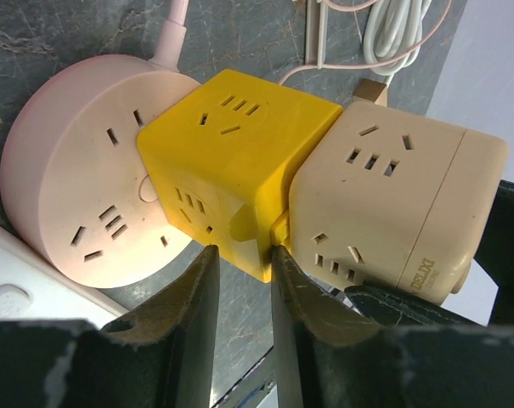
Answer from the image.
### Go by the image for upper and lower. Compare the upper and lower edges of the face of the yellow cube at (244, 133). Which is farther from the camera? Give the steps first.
Normal (right, down, forward): x=-0.10, y=-0.60, z=-0.79
Result: The upper edge

